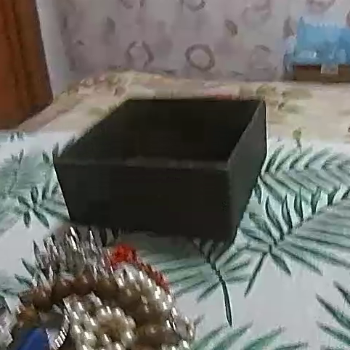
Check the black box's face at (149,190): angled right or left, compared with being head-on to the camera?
Left.
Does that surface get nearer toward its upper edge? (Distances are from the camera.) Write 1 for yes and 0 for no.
1
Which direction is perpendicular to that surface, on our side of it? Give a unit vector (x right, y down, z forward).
[-0.34, 0.50, -0.80]
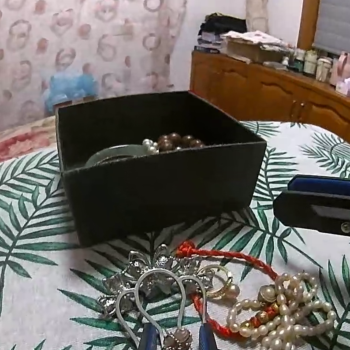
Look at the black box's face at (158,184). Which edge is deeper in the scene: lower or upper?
Lower.
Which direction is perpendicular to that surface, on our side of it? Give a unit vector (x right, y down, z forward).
[0.38, 0.52, -0.77]
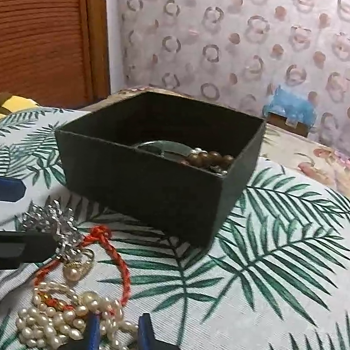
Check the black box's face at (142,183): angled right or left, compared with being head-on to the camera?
Left.
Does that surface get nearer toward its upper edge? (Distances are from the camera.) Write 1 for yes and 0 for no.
1
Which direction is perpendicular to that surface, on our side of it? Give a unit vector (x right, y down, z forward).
[-0.47, 0.45, -0.76]
